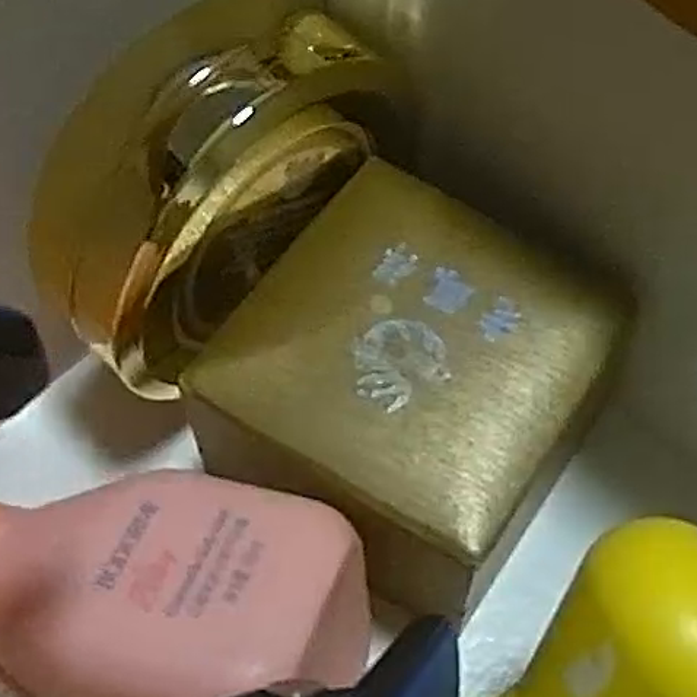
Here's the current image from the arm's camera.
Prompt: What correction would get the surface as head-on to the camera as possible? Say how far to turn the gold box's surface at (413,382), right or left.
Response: turn it 3° left

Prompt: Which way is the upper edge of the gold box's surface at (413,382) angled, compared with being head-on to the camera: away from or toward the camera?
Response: away

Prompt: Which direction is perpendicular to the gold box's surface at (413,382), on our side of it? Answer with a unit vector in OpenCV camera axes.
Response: (0.00, -0.43, -0.90)

